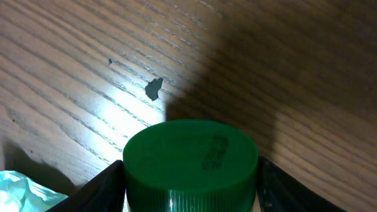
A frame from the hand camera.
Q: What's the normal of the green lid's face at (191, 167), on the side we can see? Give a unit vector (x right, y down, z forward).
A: (0.00, -0.87, -0.48)
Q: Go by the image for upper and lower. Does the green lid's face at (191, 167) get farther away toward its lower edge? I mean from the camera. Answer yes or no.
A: no
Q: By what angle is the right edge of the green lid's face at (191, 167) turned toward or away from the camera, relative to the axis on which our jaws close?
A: 1° toward the camera
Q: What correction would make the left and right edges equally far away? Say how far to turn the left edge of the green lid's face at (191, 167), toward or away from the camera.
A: turn it 1° away from the camera
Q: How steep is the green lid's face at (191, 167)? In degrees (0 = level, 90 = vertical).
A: 80°
